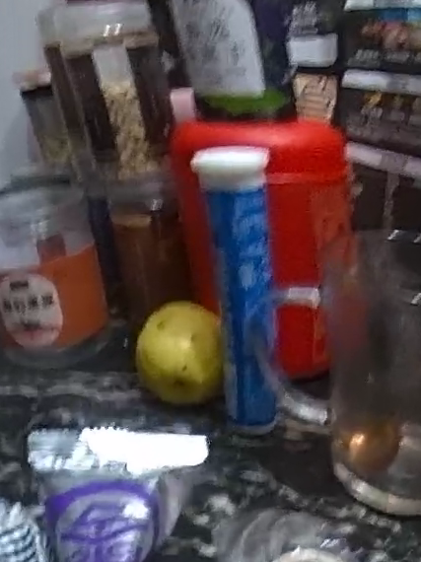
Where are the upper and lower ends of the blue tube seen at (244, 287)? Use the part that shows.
(225, 146) and (253, 430)
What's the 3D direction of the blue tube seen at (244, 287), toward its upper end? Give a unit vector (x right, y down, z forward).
[-0.08, -0.95, -0.31]
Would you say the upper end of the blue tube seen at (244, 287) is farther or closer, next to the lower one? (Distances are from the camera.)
closer
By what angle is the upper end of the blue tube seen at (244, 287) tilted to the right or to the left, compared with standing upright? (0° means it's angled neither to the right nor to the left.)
1° left
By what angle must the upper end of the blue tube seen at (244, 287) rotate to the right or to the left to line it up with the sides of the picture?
turn it 6° right
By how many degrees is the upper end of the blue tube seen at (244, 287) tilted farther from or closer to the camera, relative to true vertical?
3° farther
